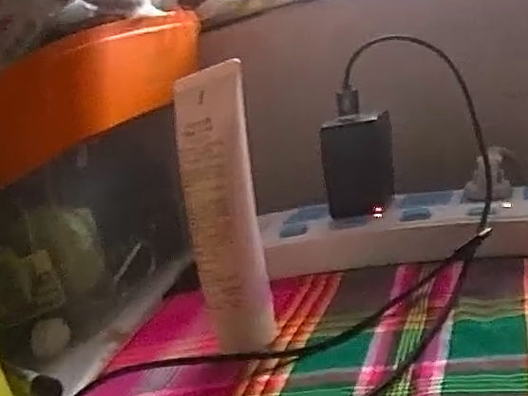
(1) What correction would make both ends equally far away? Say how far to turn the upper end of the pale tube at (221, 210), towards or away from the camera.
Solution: Turn it away from the camera by 9 degrees
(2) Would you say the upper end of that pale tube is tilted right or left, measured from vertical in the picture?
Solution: Left
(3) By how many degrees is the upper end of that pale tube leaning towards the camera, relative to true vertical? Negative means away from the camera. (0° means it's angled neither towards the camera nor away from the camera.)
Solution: -3
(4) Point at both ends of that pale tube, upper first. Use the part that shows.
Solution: (207, 66) and (250, 353)
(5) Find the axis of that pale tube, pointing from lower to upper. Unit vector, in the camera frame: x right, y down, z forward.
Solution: (-0.19, -0.97, -0.15)
